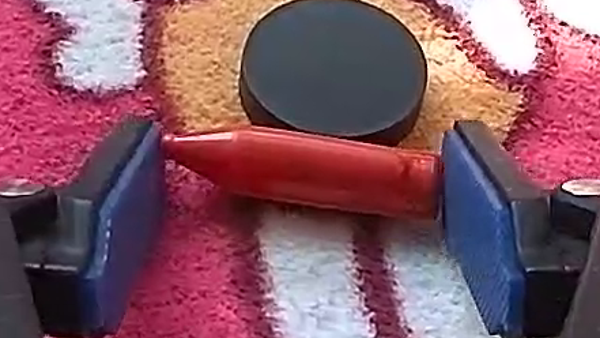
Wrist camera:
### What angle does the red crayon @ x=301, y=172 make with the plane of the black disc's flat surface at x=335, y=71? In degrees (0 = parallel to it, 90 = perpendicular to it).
1°.

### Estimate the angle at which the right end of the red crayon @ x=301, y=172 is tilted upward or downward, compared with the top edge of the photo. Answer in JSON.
{"direction": "down", "degrees": 9}

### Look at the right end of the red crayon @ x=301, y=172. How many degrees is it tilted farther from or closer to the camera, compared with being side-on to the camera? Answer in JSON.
{"direction": "none", "degrees": 0}

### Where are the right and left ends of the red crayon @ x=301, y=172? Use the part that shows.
x=439, y=191 and x=164, y=149

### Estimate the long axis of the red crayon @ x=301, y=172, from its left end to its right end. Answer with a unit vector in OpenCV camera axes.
(0.99, 0.15, -0.01)

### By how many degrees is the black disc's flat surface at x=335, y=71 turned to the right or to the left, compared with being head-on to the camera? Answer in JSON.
{"direction": "right", "degrees": 6}

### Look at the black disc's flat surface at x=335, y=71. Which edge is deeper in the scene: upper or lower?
The upper edge.

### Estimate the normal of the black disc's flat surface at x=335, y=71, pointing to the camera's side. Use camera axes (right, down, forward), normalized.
(0.06, -0.58, -0.81)

